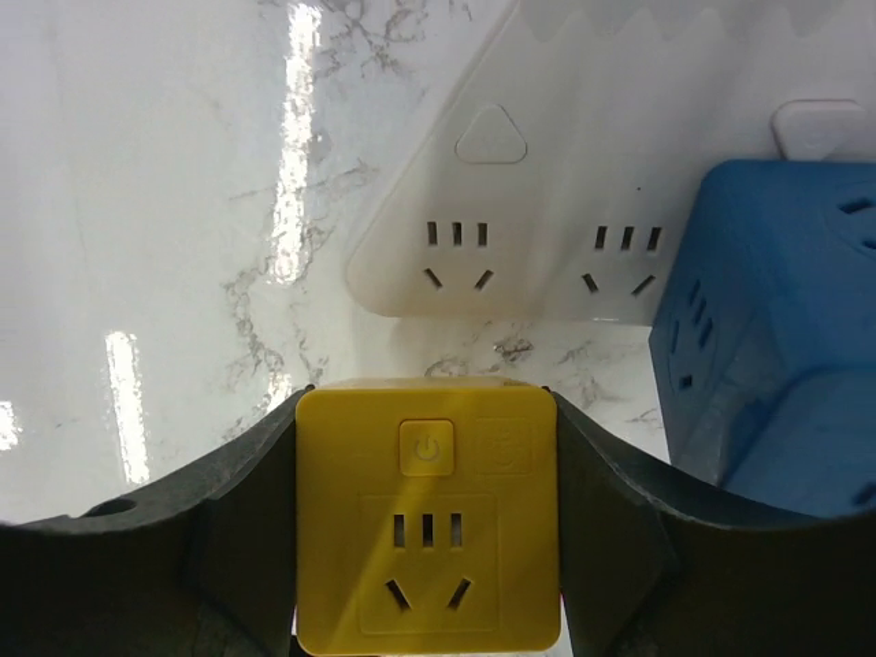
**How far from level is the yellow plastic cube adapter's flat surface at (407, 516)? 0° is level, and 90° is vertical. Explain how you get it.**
Normal (right, down, forward): (-0.01, -0.16, -0.99)
Up: (-0.13, 0.51, -0.85)
Result: 41°

